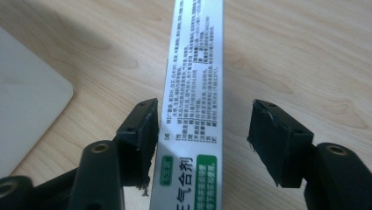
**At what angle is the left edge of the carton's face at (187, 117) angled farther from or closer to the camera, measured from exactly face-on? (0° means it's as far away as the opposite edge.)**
3° farther

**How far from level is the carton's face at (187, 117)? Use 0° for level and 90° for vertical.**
0°

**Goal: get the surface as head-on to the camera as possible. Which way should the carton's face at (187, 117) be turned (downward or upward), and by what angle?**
Turn it 17° down

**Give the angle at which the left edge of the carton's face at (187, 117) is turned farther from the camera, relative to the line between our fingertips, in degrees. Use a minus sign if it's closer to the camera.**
3

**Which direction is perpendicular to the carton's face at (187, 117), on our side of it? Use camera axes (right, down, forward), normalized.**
x=-0.05, y=-0.35, z=-0.94

